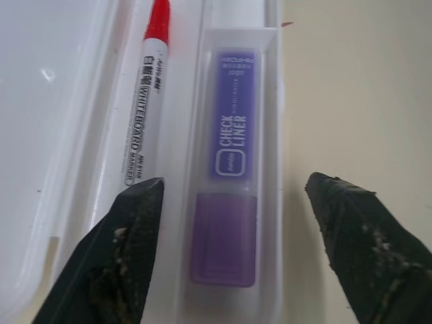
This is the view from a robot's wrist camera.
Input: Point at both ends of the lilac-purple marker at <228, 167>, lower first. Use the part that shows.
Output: <222, 285> and <235, 49>
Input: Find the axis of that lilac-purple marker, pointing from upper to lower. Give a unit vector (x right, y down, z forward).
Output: (-0.07, 0.96, -0.27)
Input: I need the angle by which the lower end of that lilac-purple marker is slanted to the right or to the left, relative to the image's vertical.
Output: Left by 3°
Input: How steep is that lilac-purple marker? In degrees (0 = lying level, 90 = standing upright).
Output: 1°
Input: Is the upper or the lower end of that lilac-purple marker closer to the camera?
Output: Lower
